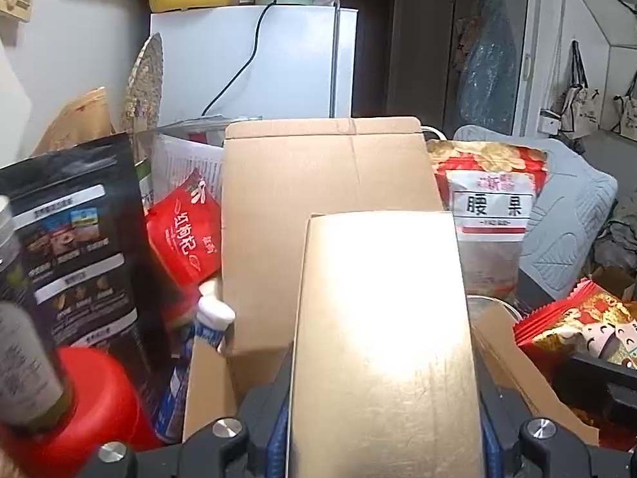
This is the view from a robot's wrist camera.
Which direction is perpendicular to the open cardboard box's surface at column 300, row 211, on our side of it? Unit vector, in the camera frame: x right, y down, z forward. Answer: (0.08, -0.42, -0.90)
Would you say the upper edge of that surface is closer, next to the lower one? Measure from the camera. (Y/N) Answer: N
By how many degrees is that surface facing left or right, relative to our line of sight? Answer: right by 3 degrees
